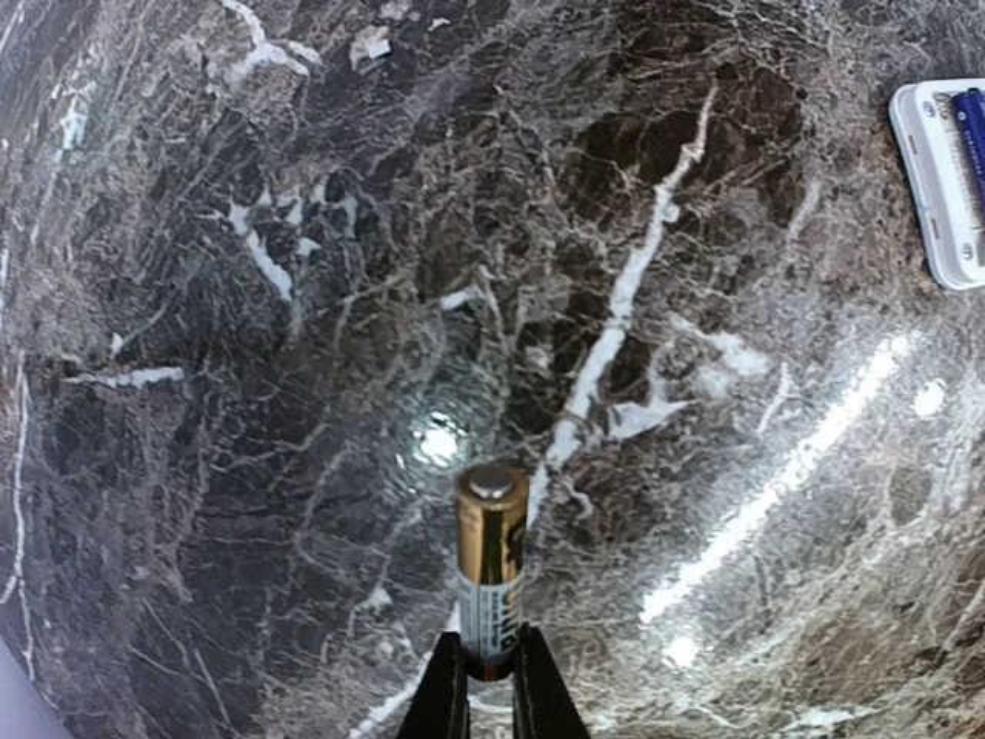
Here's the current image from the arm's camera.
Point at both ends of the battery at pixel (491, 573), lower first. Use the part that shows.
(486, 681) and (496, 465)
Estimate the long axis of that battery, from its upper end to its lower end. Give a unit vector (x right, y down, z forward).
[-0.03, 0.94, 0.35]
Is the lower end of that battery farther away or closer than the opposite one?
Farther away
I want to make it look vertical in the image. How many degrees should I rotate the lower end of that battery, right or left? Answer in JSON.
{"turn": "right", "degrees": 3}
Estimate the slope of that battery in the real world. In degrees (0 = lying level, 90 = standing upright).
13°
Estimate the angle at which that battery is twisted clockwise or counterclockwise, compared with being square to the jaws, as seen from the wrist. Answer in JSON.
{"direction": "clockwise", "degrees": 3}
